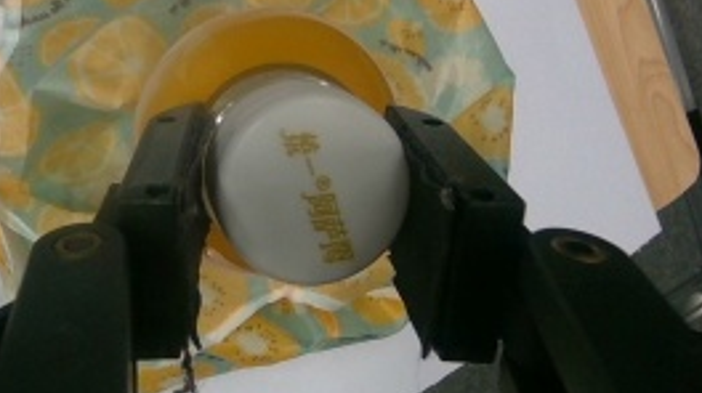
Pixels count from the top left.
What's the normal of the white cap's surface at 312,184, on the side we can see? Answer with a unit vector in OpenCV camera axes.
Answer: [0.25, 0.17, -0.95]
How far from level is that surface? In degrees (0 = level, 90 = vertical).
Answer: 9 degrees
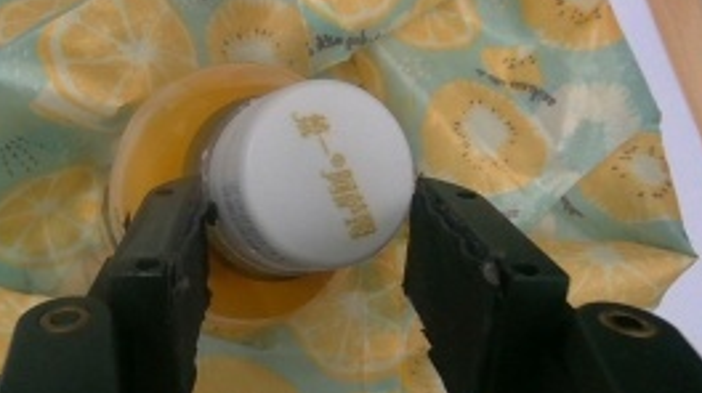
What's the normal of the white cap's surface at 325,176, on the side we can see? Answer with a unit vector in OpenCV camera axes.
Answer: [0.39, -0.10, -0.92]
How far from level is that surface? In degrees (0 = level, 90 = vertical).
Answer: 3 degrees
